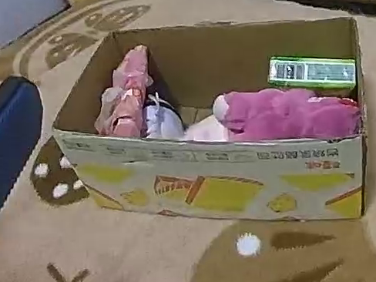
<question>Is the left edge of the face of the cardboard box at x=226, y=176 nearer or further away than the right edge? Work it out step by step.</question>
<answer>Normal (right, down, forward): x=-0.22, y=0.77, z=-0.60
Result: further away</answer>
